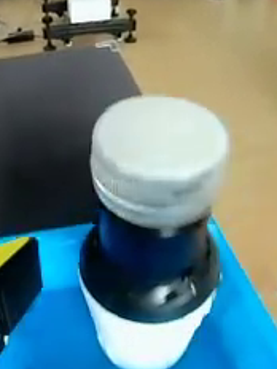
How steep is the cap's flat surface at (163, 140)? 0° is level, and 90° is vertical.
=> 11 degrees
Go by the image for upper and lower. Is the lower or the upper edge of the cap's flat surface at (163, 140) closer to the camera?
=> Lower
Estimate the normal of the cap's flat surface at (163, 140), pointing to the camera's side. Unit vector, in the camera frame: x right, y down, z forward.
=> x=0.05, y=-0.52, z=-0.85
